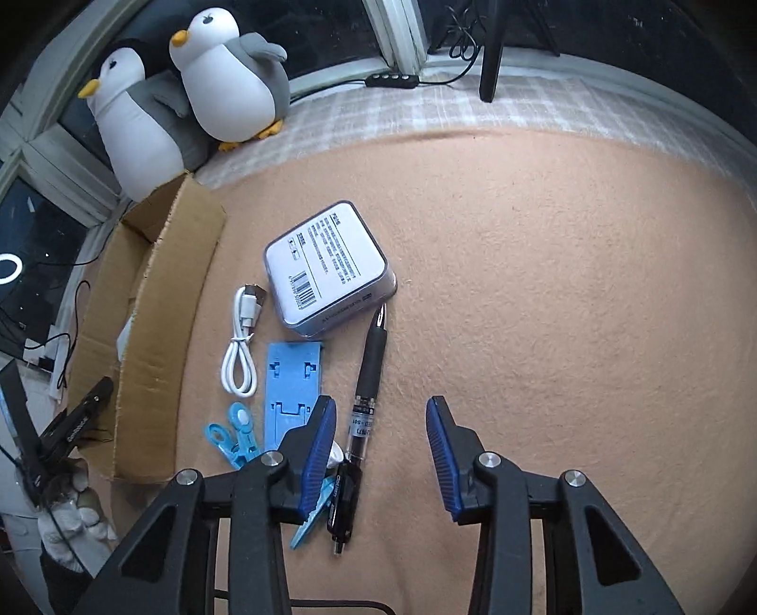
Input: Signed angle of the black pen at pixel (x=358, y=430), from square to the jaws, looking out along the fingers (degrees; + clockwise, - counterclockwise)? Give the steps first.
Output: Ends: upper (x=383, y=303); lower (x=334, y=554)
Axis, lower to upper (right, down, forward): [0.18, -0.91, 0.37]
Fingers: [0.00, -0.18, 0.98]
Result: 12
